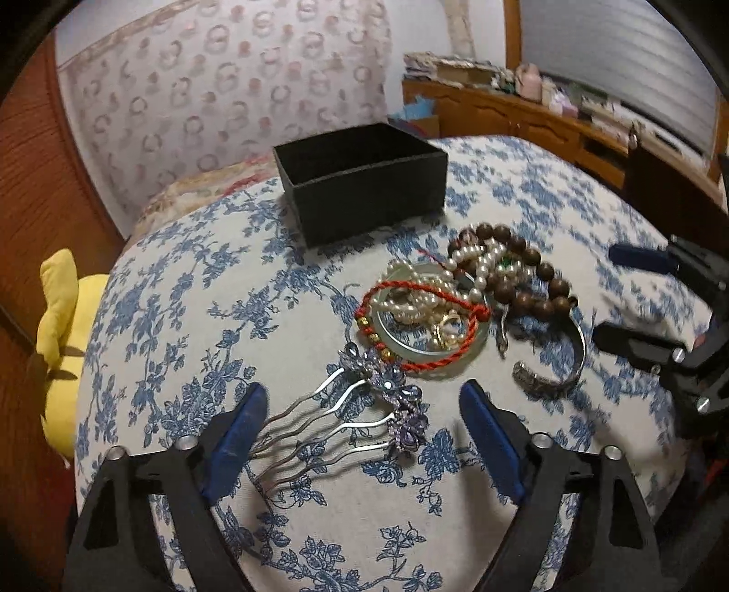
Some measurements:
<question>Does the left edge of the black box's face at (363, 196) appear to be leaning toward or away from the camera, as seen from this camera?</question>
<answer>toward</answer>
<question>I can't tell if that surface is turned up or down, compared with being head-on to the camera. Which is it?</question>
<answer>down</answer>
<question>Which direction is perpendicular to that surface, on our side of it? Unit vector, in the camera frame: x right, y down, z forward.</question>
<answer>[0.38, 0.69, -0.62]</answer>
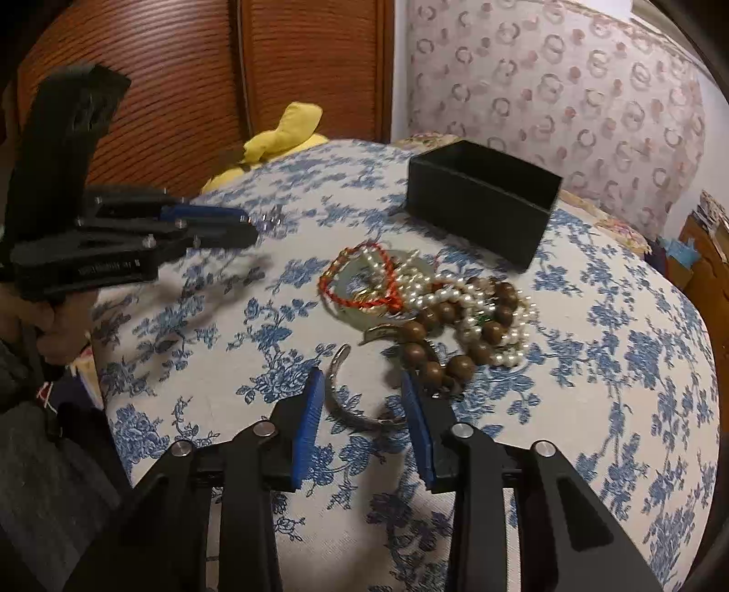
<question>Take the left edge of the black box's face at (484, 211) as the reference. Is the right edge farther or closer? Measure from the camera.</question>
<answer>closer</answer>
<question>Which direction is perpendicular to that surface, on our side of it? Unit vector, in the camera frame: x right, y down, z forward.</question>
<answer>[-0.65, 0.58, -0.50]</answer>
